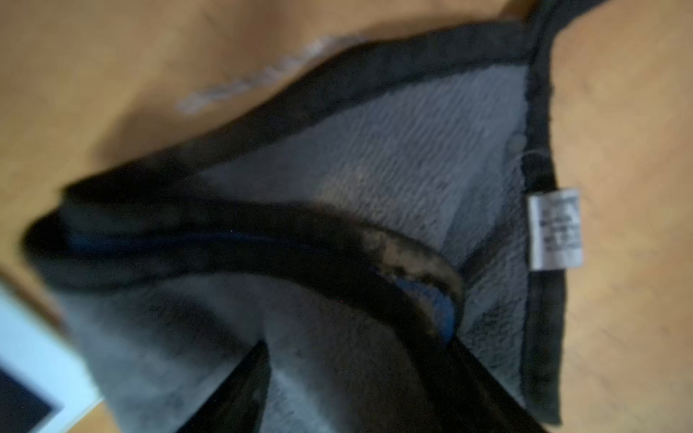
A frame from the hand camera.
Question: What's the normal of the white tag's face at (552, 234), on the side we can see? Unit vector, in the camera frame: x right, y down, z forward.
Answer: x=-0.21, y=0.15, z=-0.97

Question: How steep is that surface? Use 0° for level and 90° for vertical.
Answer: 10 degrees

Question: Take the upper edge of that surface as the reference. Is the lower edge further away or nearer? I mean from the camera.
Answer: Further away

